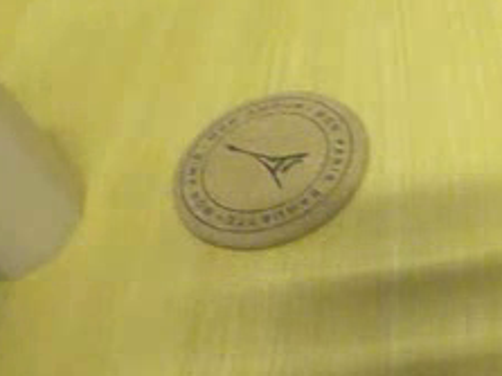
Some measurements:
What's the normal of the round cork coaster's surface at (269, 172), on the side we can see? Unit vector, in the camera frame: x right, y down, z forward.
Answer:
[-0.38, -0.60, -0.71]
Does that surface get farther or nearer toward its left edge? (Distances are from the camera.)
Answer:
farther
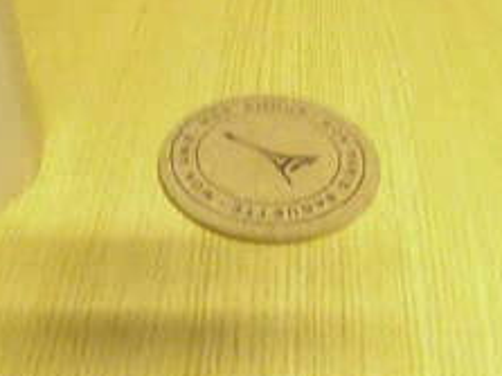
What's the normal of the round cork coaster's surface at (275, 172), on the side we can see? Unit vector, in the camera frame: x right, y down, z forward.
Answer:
[0.03, -0.70, -0.72]
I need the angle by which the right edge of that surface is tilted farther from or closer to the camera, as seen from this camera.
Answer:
4° farther
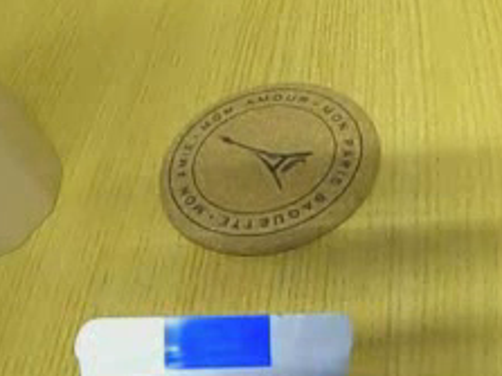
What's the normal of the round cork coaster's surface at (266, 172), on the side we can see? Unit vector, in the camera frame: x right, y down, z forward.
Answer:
[-0.29, -0.59, -0.75]
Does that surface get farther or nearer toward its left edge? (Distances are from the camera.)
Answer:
farther
